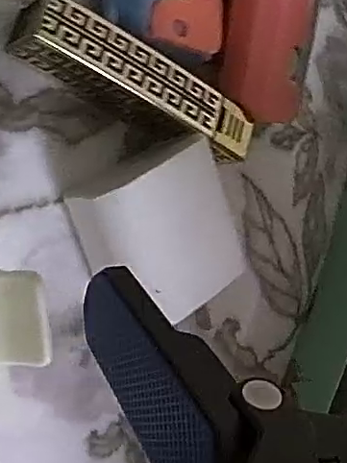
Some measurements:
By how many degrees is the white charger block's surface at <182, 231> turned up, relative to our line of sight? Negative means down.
-3
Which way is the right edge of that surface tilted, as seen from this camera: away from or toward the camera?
away
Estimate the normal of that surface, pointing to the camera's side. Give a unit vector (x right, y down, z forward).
(0.64, 0.04, -0.77)
